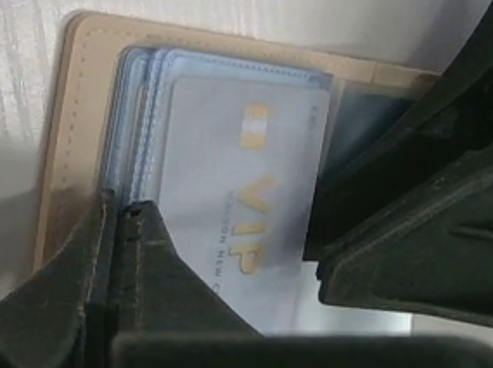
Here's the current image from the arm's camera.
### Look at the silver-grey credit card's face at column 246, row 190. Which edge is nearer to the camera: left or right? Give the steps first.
Normal (right, down, forward): [0.63, 0.30, -0.71]
Result: the left edge

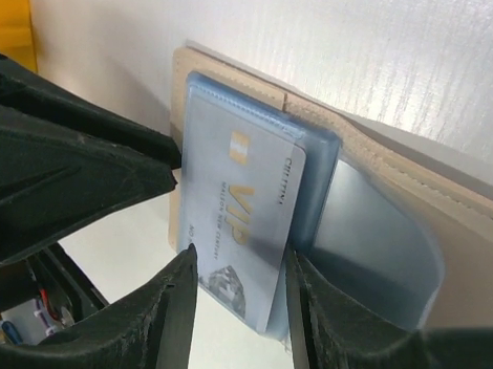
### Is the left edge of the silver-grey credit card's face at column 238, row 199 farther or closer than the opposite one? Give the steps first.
Normal (right, down, forward): [-0.70, 0.25, -0.67]
Result: farther

